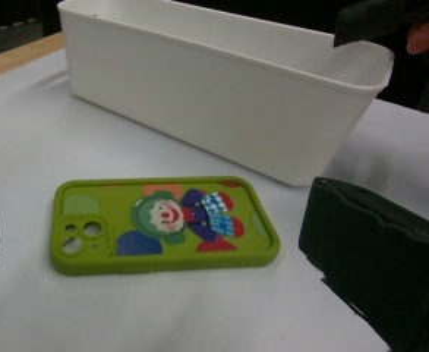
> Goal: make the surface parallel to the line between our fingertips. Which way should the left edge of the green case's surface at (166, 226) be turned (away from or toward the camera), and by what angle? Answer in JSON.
{"turn": "away", "degrees": 2}
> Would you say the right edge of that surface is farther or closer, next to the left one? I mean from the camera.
Farther
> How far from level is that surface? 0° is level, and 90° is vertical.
0°
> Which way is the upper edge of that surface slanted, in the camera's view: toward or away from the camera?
Away
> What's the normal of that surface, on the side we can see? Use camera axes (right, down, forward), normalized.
(0.23, -0.74, -0.63)
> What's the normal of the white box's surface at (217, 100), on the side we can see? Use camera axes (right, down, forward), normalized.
(-0.40, 0.57, -0.72)
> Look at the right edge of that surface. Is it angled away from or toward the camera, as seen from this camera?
Toward
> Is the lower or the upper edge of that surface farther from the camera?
Lower
